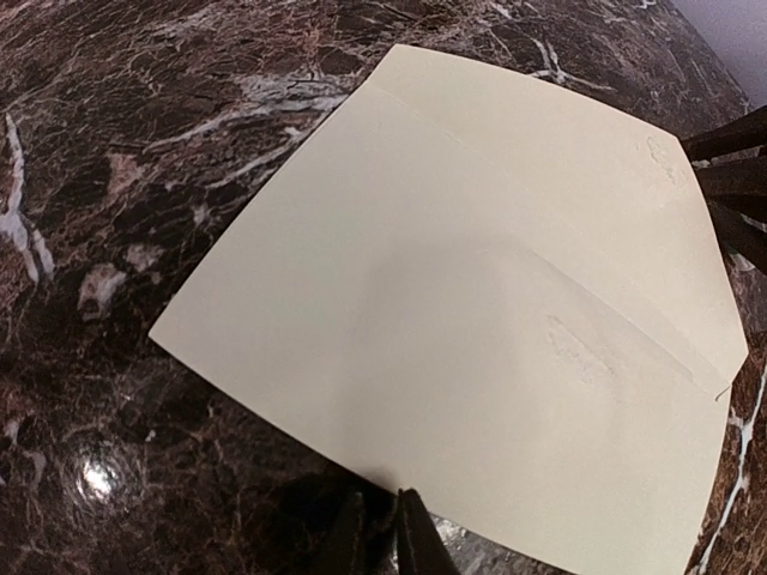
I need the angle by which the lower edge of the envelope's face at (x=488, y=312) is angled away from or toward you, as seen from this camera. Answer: 16 degrees toward
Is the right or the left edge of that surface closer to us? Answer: left
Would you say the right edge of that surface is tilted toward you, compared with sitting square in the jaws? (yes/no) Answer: no
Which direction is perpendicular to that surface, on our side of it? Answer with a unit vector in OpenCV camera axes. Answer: [0.25, -0.29, -0.92]
